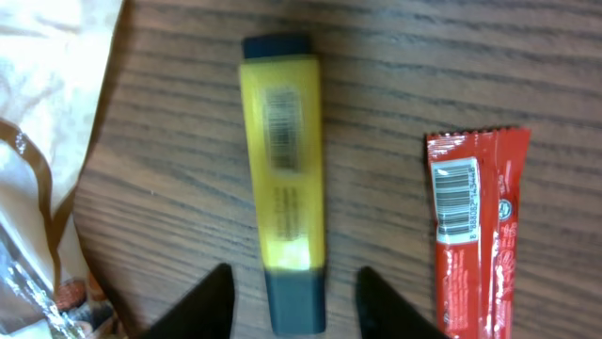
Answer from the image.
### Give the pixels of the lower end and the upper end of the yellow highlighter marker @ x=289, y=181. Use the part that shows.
x=300, y=334 and x=278, y=34

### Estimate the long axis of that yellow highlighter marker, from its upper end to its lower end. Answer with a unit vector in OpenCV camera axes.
x=0.06, y=0.94, z=0.34

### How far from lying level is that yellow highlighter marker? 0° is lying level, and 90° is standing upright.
0°

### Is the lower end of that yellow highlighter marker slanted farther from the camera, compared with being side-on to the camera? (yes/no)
yes

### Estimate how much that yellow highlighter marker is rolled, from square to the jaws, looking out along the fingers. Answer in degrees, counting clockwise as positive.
-4

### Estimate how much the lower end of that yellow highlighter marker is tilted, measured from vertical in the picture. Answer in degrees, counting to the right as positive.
4

